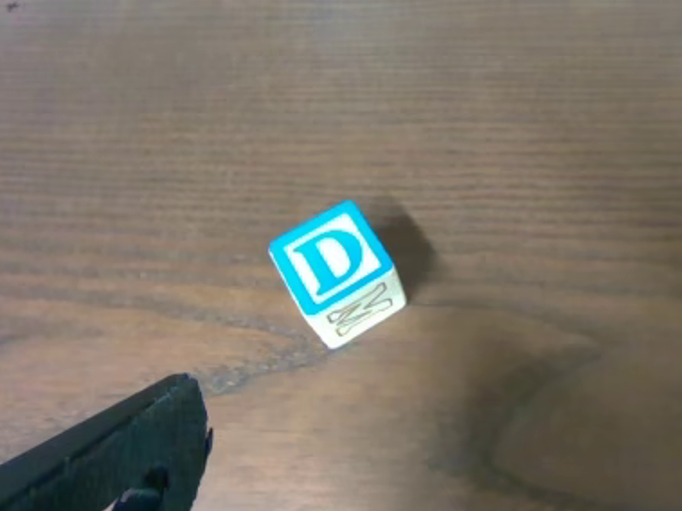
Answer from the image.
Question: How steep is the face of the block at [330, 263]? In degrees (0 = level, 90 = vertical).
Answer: 1°

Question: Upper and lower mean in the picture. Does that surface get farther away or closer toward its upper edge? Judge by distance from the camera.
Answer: farther away

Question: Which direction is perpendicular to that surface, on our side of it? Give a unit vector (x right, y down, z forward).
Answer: x=-0.21, y=-0.43, z=-0.88

